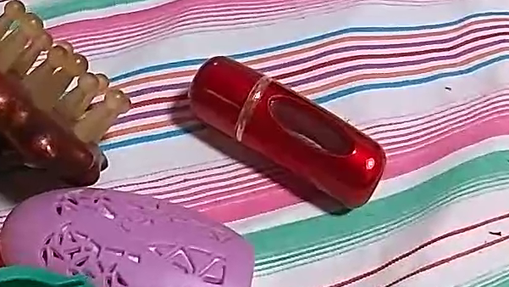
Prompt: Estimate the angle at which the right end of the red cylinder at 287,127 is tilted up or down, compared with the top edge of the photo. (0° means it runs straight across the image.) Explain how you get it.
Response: Ends: right 376,185; left 194,75
Result: 31° down.

